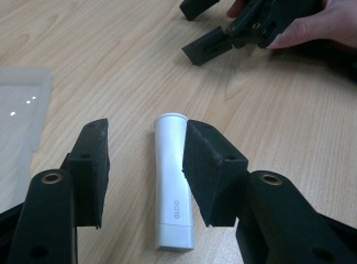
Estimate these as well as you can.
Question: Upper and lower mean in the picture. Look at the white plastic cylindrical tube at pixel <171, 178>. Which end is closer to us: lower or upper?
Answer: the lower end

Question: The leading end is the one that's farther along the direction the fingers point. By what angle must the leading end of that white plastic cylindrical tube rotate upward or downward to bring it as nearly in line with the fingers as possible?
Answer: turn it downward by 39°

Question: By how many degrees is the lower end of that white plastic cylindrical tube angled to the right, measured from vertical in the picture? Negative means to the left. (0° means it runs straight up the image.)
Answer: 5

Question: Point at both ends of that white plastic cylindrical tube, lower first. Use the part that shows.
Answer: <176, 250> and <166, 113>

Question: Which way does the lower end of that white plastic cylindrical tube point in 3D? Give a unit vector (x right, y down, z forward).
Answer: x=0.09, y=0.84, z=-0.53

